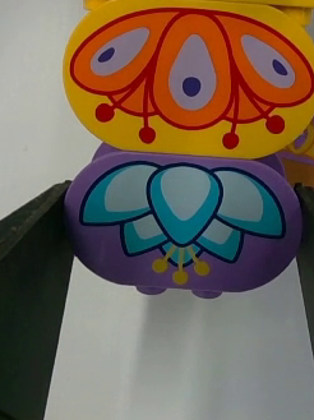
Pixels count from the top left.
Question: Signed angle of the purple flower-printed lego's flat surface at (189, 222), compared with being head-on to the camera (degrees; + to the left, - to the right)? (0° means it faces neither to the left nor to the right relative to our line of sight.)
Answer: 2

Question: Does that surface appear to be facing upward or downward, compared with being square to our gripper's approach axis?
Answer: up

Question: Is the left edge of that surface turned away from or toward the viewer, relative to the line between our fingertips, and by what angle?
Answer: 0°

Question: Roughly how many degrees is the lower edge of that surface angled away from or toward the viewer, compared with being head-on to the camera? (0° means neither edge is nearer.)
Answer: 26° away

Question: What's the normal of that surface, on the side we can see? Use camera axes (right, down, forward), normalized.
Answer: [-0.09, 0.42, -0.90]

